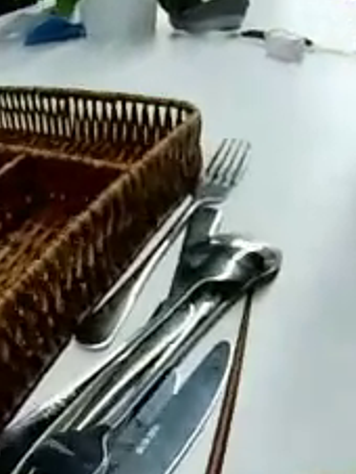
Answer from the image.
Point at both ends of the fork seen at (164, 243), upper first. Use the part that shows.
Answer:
(248, 143) and (83, 345)
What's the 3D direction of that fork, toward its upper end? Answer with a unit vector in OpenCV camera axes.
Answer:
[0.45, -0.56, 0.70]
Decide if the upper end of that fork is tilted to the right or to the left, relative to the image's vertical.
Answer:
Right
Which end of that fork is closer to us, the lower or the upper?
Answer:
Lower
